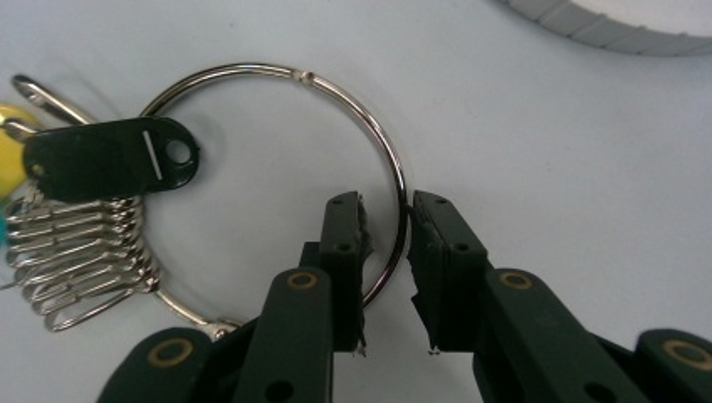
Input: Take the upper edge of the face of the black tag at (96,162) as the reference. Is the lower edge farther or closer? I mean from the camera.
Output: farther
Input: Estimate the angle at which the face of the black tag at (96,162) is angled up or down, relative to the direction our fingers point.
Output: down by 4 deg
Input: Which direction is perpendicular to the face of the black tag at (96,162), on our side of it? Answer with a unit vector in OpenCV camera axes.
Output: (0.10, 0.37, -0.93)
